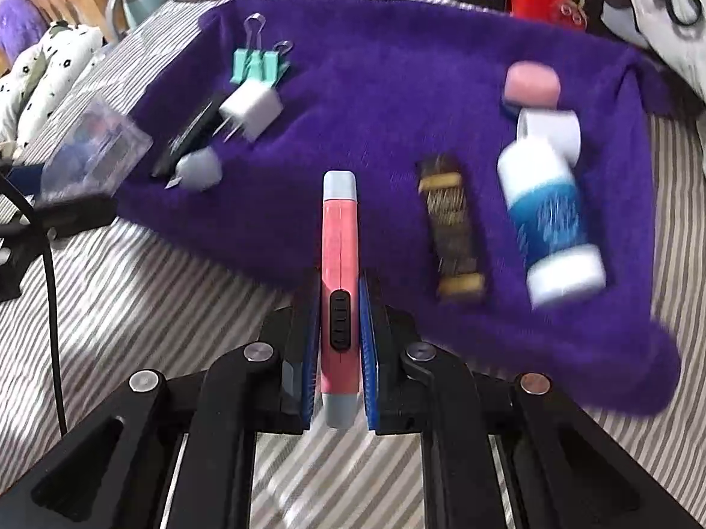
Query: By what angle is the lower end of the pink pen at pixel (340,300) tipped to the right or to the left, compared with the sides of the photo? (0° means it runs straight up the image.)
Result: 0°
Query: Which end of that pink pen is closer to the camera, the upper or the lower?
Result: Lower
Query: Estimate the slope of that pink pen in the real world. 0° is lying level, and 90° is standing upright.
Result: 4°
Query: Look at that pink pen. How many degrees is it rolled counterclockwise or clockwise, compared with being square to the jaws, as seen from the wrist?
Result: 0°
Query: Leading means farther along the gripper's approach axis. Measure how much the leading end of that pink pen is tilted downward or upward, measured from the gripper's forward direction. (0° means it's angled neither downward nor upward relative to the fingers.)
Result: Up by 48°
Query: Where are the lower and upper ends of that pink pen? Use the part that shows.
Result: (339,428) and (341,171)
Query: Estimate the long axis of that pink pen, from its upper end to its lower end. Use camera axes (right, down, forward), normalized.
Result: x=0.01, y=0.96, z=-0.26
